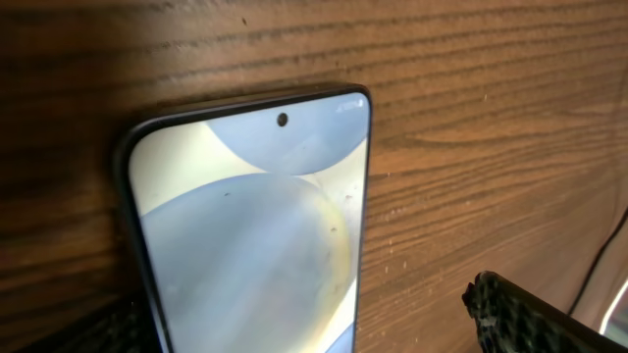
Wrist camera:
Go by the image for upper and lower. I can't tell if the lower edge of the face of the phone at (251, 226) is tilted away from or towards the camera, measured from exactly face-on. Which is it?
away
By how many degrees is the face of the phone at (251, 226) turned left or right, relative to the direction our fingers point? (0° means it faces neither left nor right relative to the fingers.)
34° right
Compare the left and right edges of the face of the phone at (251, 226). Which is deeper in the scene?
right
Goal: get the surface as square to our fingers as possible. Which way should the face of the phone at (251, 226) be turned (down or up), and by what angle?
turn it 6° down
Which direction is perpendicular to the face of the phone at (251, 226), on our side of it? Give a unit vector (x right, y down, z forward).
x=0.56, y=0.29, z=-0.78
